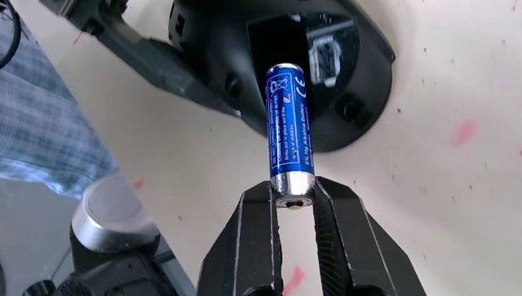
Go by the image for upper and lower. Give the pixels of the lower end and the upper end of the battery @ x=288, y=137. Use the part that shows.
x=293, y=208 and x=282, y=63
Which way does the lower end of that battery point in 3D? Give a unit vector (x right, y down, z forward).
[0.03, 0.89, -0.46]
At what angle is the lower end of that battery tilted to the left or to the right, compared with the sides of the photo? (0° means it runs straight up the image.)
4° to the right
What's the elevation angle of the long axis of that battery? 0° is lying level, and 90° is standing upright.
16°
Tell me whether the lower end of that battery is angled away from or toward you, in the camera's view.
toward me
